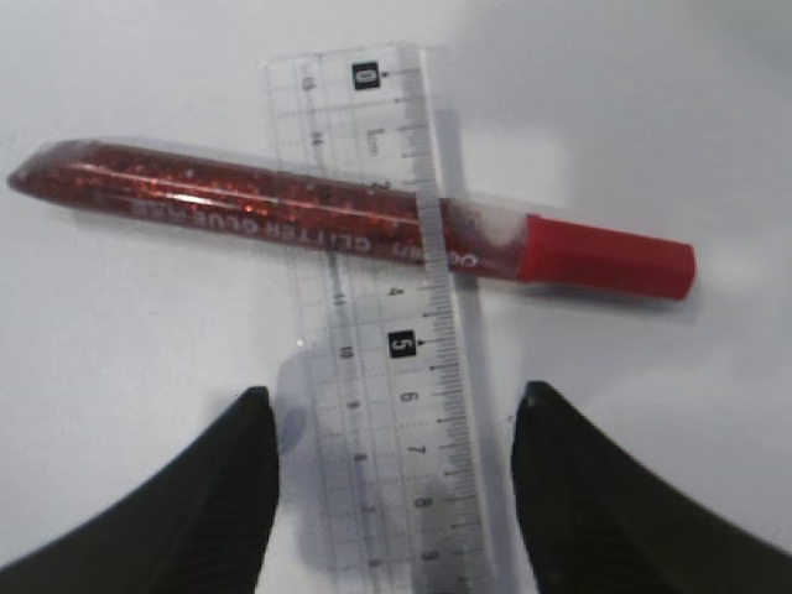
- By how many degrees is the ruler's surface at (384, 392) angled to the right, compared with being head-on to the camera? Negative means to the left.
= -6
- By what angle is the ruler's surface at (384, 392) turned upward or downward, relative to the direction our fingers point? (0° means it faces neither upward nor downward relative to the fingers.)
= Upward by 20 deg
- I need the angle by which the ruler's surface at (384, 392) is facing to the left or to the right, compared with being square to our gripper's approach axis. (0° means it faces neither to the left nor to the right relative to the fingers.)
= To the left by 6 deg
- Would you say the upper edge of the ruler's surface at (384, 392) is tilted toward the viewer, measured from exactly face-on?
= Yes
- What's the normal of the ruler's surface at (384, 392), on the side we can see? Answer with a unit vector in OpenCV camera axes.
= [-0.08, 0.12, -0.99]
